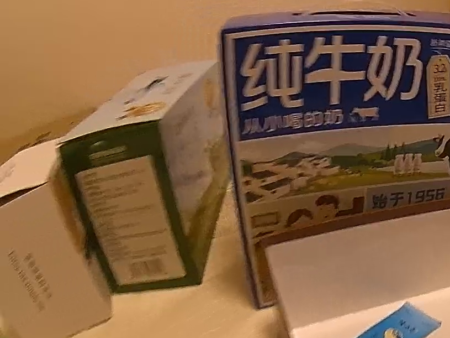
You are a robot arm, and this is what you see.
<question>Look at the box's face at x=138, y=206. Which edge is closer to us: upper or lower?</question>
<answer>Upper</answer>
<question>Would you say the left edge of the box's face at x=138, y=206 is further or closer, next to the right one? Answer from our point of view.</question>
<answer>Further</answer>
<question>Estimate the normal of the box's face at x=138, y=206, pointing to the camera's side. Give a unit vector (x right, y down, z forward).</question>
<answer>x=-0.13, y=0.43, z=-0.89</answer>
